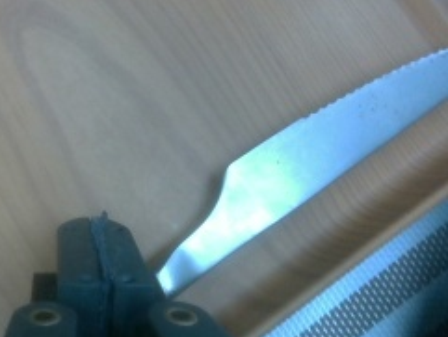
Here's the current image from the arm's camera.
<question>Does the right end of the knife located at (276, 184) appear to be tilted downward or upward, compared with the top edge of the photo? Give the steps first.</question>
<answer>Ends: right (445, 49); left (157, 281)
Result: Up.</answer>
